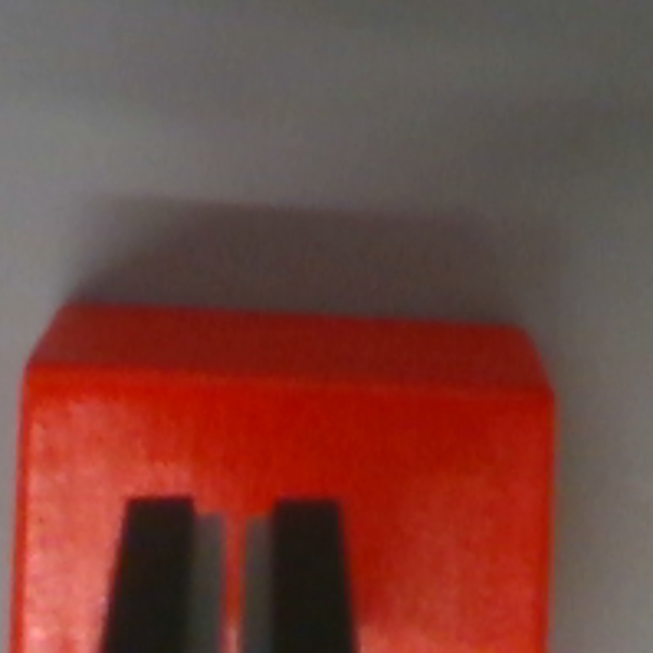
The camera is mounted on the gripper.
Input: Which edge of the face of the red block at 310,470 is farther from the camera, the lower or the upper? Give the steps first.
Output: Normal (right, down, forward): [0.02, 0.21, -0.98]
Result: The lower edge
